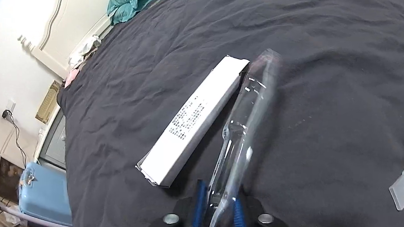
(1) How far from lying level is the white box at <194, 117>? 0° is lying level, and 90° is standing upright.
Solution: 2 degrees
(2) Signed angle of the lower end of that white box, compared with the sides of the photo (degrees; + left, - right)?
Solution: 35
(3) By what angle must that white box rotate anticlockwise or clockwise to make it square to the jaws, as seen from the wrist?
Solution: turn it 35 degrees anticlockwise
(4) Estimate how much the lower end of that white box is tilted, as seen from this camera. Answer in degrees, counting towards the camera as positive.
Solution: 15
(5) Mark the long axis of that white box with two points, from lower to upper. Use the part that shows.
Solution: <151, 184> and <240, 54>
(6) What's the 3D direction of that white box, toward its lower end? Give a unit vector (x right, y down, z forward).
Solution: (-0.54, 0.80, -0.26)
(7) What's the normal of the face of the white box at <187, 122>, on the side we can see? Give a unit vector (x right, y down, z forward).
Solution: (-0.44, -0.55, -0.71)
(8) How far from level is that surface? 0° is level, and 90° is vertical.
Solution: 4 degrees
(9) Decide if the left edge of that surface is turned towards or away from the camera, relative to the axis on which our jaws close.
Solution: away
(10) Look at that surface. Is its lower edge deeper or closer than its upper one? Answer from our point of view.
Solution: closer
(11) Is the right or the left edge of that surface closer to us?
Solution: right
